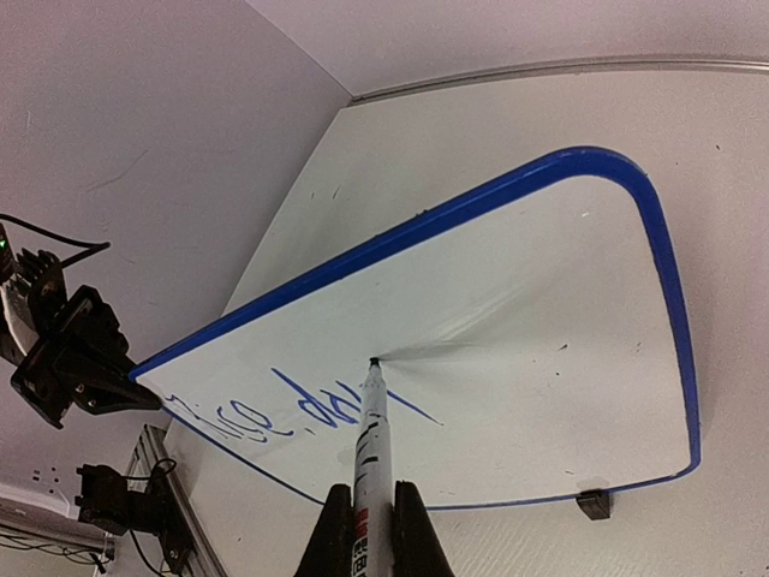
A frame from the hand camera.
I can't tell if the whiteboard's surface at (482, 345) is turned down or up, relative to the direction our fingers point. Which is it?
Down.
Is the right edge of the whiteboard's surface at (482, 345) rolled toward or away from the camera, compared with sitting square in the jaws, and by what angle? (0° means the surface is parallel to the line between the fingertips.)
Toward by 13°.
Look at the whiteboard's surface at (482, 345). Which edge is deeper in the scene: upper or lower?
Lower.
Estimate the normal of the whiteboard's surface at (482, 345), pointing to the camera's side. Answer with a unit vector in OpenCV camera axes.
[-0.21, 0.70, -0.68]
